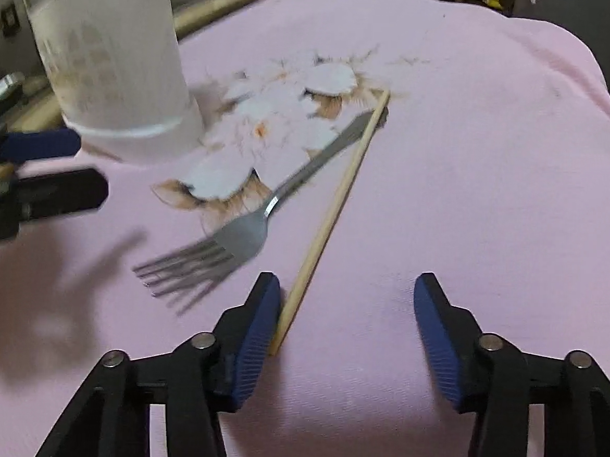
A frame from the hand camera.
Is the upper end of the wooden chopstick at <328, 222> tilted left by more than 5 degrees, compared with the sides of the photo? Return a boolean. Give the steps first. Ends: upper <388, 90>; lower <270, 354>
Result: False
